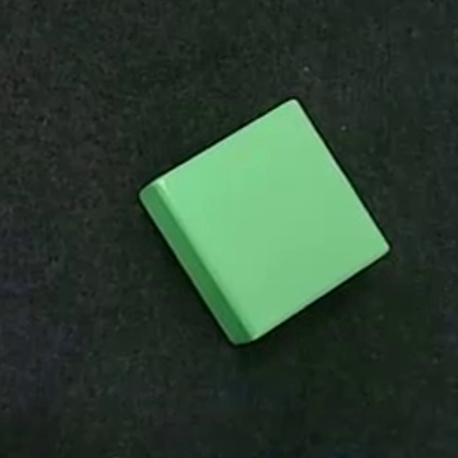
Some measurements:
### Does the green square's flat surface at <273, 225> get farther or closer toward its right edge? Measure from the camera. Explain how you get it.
Normal (right, down, forward): (0.49, -0.23, -0.84)
Result: Farther

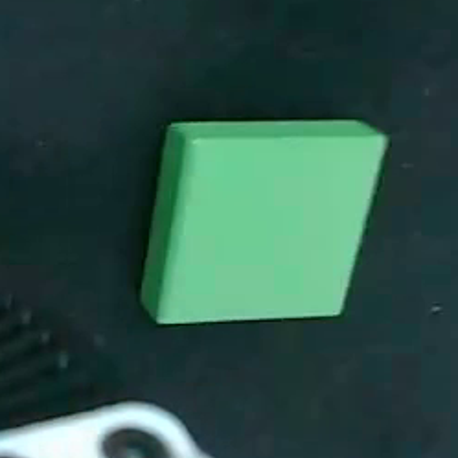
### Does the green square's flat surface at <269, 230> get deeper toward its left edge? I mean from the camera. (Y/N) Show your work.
Normal (right, down, forward): (0.46, 0.47, -0.76)
Result: N

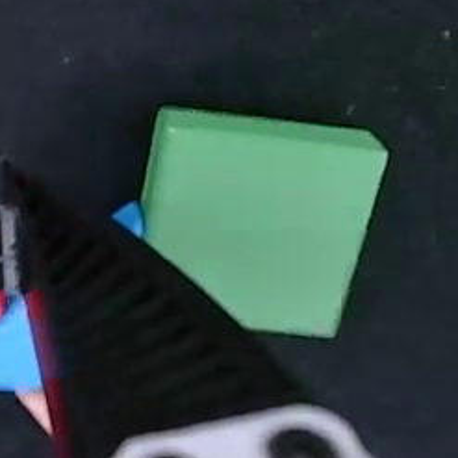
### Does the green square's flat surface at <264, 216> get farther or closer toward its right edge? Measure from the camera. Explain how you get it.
Normal (right, down, forward): (0.21, 0.51, -0.83)
Result: Farther

